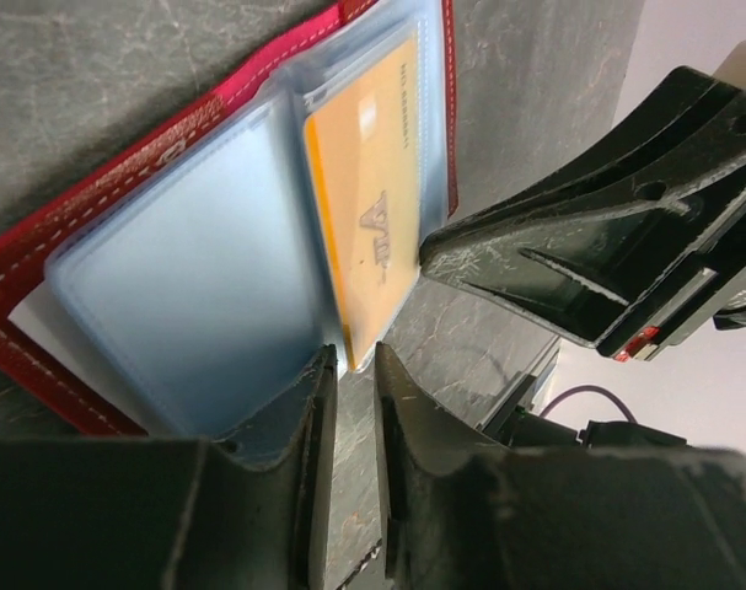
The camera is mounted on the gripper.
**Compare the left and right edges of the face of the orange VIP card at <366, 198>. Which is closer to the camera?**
left

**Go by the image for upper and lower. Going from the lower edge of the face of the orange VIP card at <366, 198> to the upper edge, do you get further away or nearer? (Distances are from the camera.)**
nearer

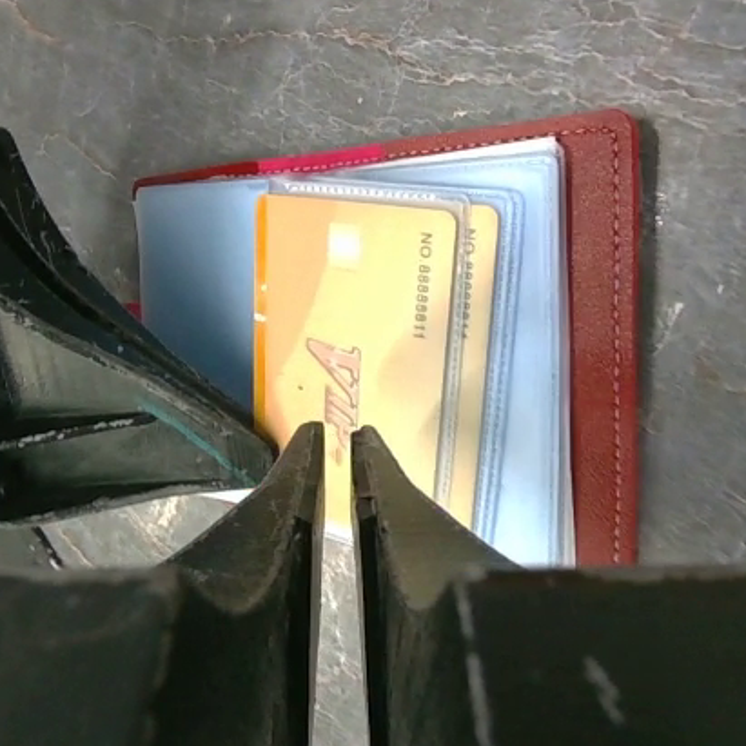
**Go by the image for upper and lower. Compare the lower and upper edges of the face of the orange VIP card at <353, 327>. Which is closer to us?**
upper

